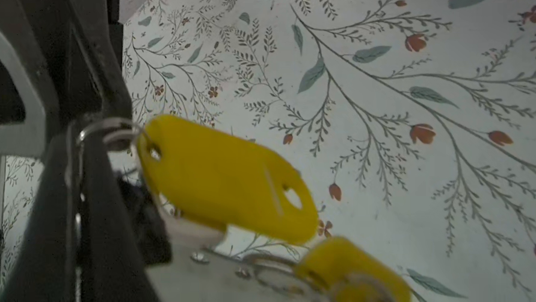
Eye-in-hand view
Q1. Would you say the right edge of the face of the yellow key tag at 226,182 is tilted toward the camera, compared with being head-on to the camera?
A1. no

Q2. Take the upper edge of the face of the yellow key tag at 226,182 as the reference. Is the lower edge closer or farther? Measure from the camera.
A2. closer

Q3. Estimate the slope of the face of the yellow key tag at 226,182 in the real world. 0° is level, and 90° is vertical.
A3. 67 degrees

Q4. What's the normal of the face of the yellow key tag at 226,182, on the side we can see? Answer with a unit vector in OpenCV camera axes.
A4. (0.59, -0.50, -0.63)

